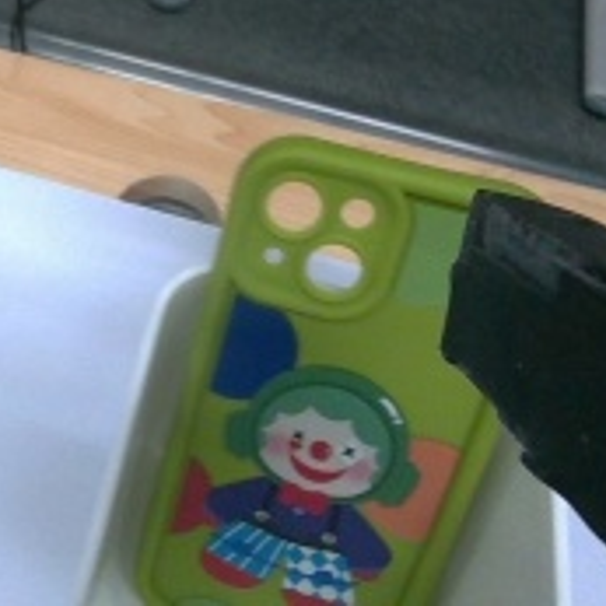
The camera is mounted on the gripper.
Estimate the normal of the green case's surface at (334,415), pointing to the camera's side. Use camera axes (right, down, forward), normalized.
[0.01, 0.40, -0.92]
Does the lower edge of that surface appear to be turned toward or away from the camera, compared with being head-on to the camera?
Away from the camera
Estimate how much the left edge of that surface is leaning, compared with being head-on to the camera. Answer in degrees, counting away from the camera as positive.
-2
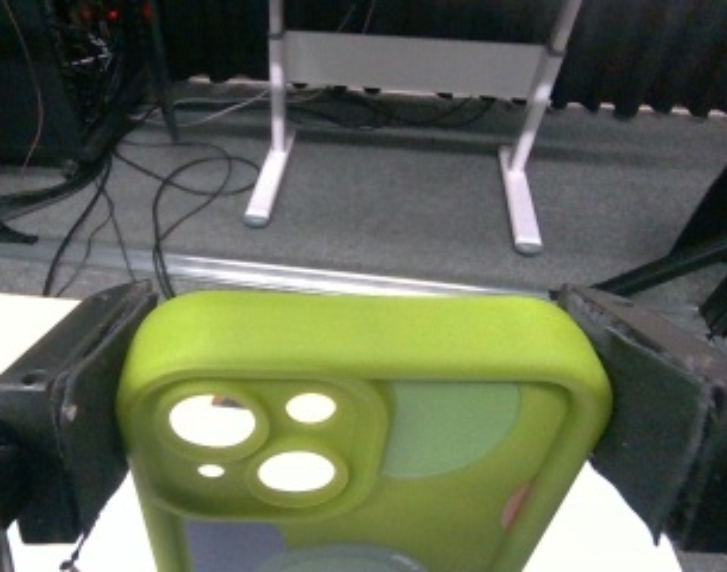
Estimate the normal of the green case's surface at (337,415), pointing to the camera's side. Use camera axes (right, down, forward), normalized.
[0.13, 0.53, -0.84]
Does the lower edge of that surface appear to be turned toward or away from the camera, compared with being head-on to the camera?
Away from the camera
